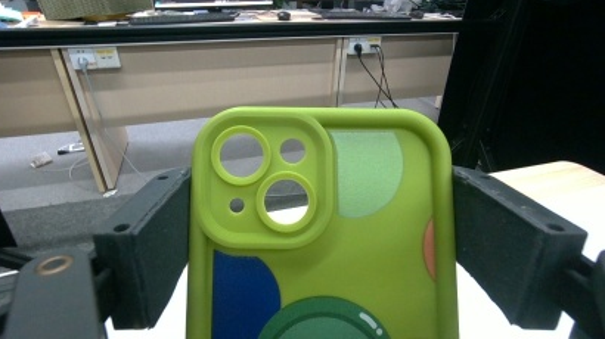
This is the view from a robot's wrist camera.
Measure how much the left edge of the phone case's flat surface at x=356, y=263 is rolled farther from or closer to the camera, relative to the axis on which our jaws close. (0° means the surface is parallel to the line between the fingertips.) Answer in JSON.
{"direction": "closer", "degrees": 1}
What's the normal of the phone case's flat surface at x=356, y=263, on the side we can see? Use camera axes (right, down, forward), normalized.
(0.05, -0.04, -1.00)
